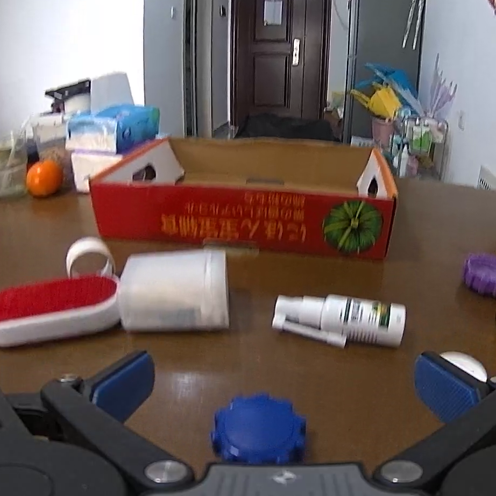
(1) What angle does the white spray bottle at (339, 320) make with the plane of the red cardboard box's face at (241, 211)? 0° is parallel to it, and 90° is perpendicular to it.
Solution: 9°.
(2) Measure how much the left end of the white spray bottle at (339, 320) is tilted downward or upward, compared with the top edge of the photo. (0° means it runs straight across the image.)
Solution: 6° up.
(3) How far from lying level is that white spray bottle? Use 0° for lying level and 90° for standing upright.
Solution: 6°.
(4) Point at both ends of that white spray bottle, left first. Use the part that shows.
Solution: (273, 312) and (405, 326)
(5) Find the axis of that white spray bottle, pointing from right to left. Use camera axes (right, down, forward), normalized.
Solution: [-0.93, -0.07, 0.37]
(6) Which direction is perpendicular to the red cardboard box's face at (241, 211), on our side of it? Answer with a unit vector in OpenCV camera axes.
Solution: [-0.20, 0.50, -0.84]
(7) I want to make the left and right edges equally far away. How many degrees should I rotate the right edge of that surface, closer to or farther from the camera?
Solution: Turn it 13° farther from the camera.
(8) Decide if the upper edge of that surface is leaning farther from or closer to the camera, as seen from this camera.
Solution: Closer.
